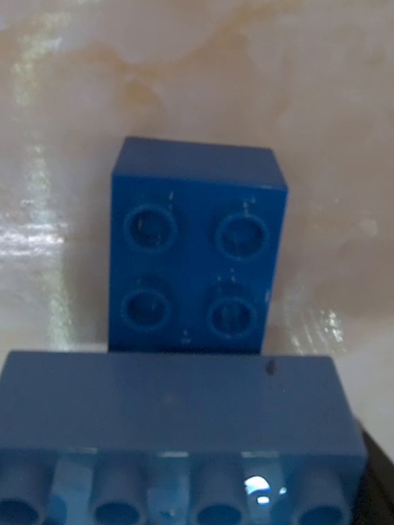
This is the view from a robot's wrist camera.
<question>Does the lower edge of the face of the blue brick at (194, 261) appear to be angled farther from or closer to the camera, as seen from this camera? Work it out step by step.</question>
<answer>Normal (right, down, forward): x=0.05, y=0.48, z=-0.88
Result: farther</answer>
